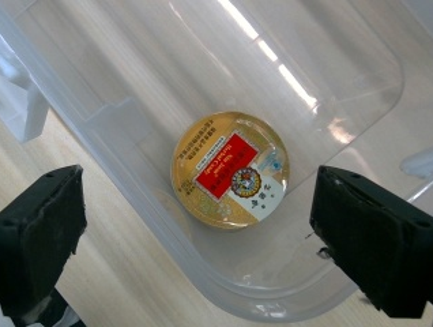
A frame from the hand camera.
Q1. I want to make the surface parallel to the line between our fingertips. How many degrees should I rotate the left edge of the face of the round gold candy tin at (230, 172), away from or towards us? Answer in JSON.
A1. {"turn": "towards", "degrees": 1}

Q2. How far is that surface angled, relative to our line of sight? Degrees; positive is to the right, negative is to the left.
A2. 10

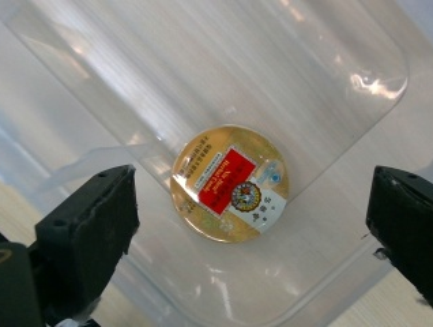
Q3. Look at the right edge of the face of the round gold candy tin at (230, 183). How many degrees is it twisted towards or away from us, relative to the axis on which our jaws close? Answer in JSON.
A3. {"direction": "none", "degrees": 0}

